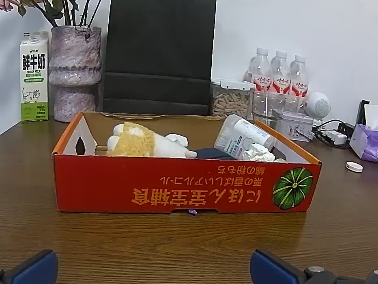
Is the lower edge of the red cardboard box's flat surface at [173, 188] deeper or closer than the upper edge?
deeper

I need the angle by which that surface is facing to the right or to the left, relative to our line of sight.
10° to the right

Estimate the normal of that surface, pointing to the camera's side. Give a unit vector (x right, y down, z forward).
x=0.19, y=0.35, z=-0.92

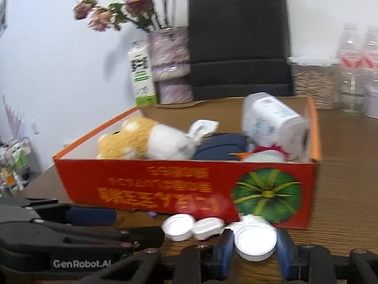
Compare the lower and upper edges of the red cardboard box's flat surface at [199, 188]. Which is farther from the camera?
the lower edge

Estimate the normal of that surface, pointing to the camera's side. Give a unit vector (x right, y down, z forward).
x=-0.40, y=0.43, z=-0.81

